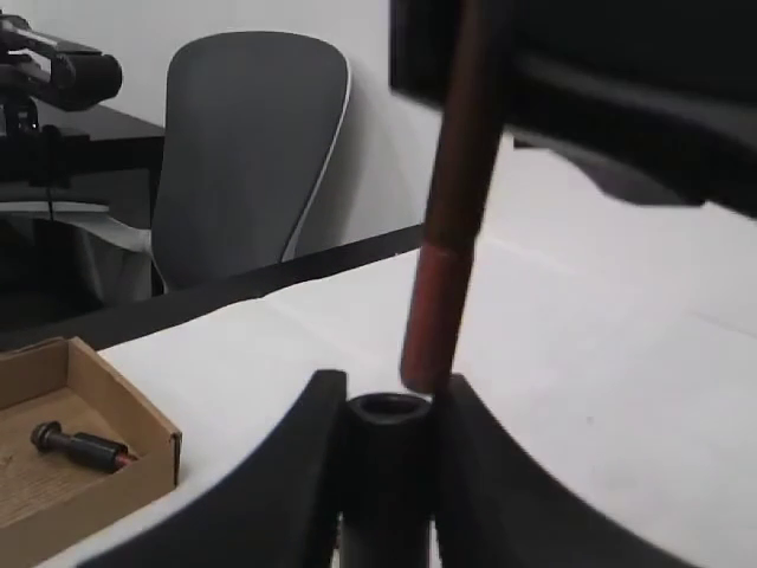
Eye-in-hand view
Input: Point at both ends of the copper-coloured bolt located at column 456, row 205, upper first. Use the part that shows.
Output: column 488, row 1 and column 427, row 394
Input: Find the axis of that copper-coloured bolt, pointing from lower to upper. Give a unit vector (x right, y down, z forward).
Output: [0.08, -0.87, -0.49]
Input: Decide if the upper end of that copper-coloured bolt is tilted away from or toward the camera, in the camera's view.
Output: Toward.
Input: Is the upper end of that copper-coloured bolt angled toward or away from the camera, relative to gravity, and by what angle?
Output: Toward by 5°.
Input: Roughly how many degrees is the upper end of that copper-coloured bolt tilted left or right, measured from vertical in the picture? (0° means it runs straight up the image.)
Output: Right by 9°.
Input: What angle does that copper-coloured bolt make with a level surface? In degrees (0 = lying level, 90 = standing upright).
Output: 85°.
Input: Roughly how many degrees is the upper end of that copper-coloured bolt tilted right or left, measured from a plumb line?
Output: Right by 1°.
